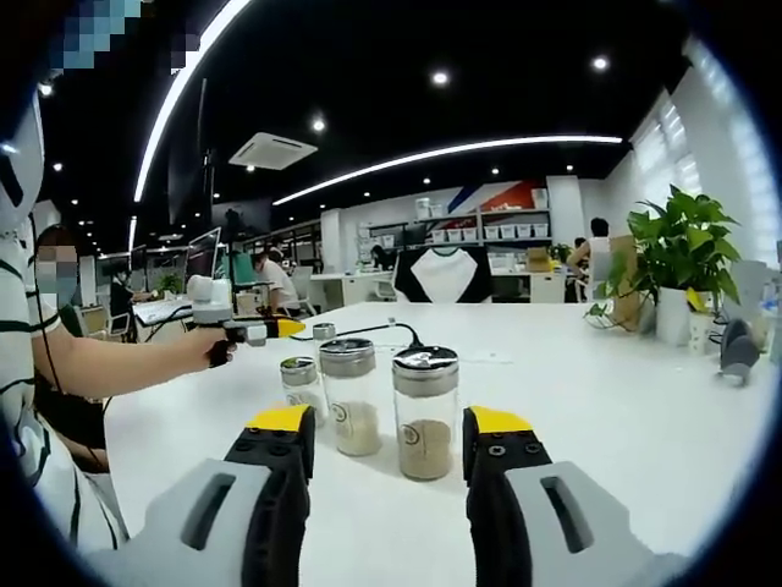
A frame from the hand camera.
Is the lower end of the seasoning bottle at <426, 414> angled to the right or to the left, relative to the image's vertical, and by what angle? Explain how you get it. Ends: lower <425, 480>; upper <425, 347>
Result: 0°.
